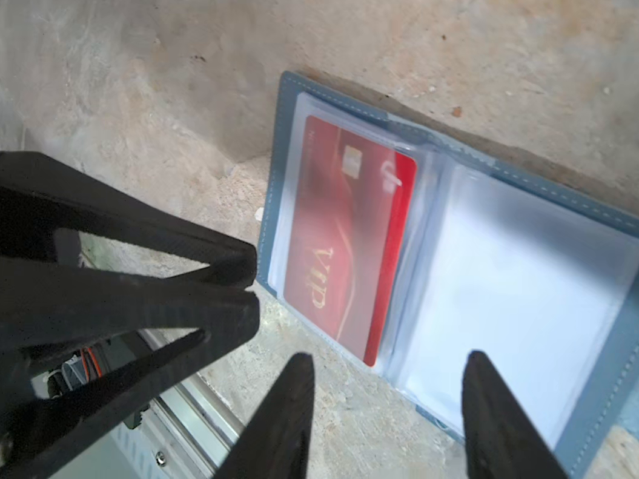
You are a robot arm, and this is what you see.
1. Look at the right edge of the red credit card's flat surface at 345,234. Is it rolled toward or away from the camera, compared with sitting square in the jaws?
toward
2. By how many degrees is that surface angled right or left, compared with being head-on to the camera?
41 degrees left
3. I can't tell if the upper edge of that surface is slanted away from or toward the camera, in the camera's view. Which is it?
toward
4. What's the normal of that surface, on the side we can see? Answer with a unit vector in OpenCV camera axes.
[-0.67, 0.32, -0.67]
